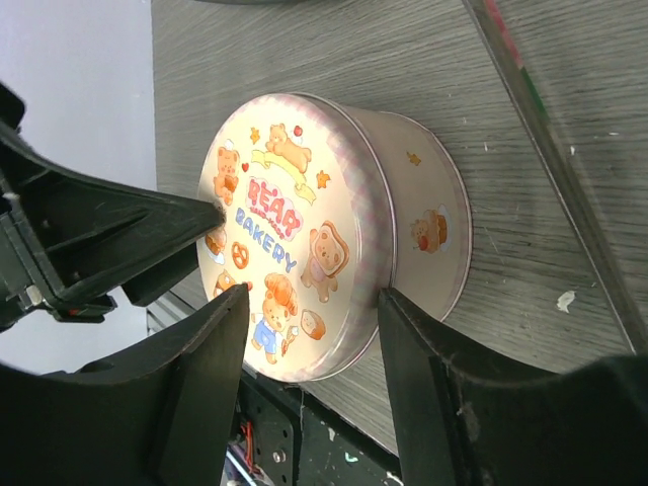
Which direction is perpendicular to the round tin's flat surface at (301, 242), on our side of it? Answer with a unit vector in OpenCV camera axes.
(-0.71, 0.06, -0.70)

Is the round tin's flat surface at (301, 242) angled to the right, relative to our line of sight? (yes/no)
No.

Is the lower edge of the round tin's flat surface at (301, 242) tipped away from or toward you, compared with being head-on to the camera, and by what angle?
Away by 5 degrees.

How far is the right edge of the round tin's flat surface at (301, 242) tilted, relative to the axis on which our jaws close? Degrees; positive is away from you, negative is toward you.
-46

